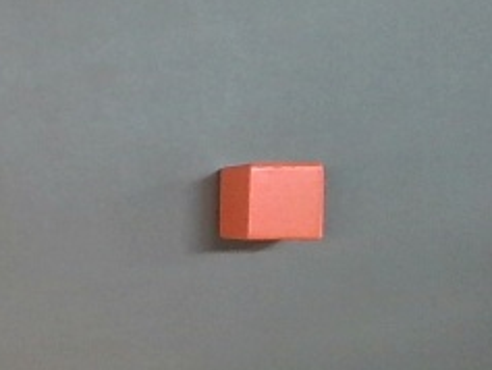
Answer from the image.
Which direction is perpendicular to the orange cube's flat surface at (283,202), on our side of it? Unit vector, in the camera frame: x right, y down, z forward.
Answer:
[0.37, -0.11, -0.92]
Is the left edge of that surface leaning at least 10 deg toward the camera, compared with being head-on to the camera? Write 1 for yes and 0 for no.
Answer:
1
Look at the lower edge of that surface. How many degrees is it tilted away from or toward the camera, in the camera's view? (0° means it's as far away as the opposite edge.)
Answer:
toward by 6 deg
